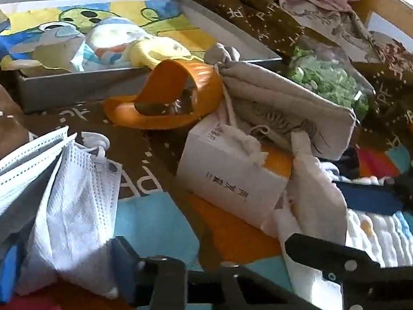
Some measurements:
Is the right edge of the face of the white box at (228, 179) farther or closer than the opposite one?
Closer
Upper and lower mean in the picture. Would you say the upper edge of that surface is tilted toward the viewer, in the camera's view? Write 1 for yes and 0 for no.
1
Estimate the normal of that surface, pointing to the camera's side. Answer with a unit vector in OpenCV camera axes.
[-0.33, 0.25, -0.91]
